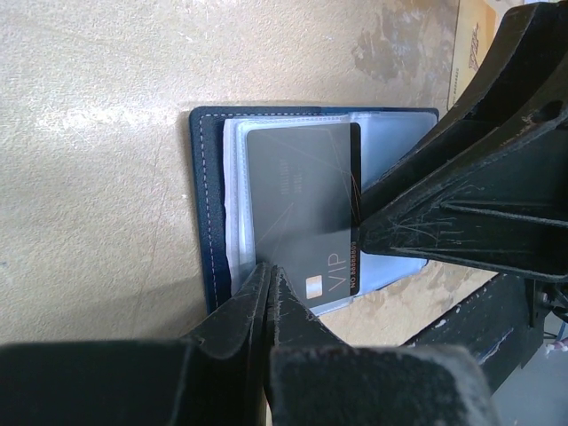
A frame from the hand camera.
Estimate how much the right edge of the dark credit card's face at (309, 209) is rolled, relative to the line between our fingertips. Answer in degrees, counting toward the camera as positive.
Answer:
-31
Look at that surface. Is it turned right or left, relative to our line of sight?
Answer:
Right
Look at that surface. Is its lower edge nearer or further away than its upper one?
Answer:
Further away
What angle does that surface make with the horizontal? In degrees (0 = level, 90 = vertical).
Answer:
6°
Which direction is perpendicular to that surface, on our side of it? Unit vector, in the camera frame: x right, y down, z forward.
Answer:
[0.51, 0.17, -0.84]
